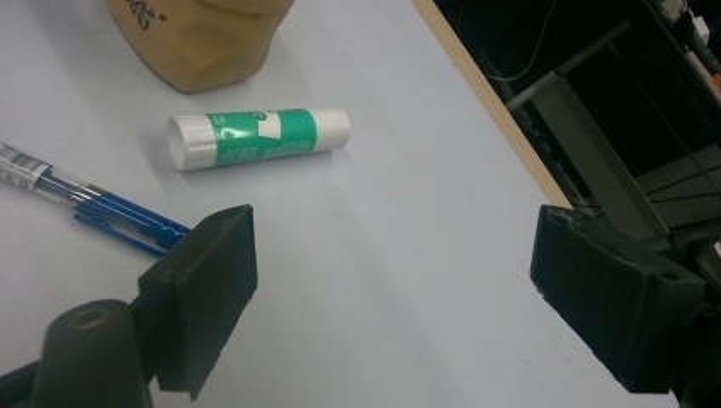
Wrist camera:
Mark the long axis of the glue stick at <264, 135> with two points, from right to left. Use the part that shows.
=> <349, 126> and <169, 145>
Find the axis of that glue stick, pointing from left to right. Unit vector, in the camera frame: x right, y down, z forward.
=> (0.73, -0.21, 0.65)
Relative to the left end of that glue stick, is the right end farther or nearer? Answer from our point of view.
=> farther
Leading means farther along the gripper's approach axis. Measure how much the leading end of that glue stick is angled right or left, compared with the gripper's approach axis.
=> 47 degrees right
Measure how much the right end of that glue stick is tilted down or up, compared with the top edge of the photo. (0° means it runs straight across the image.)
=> 6 degrees up
